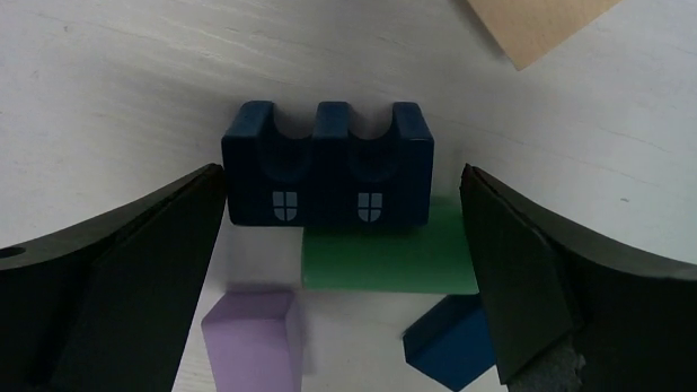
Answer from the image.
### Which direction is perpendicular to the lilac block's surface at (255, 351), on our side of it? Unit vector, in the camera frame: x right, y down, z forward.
[-0.02, 0.49, -0.87]

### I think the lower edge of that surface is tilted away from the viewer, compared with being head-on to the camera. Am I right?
Yes

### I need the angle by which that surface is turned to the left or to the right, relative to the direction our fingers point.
Right by 1 degree

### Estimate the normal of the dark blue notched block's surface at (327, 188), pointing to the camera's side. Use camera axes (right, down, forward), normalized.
[0.00, 0.48, -0.88]

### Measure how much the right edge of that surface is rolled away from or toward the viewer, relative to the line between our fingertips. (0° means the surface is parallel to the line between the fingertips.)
Away by 2 degrees

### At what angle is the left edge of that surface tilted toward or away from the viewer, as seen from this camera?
Away by 3 degrees

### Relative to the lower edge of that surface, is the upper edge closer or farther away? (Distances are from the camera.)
Closer

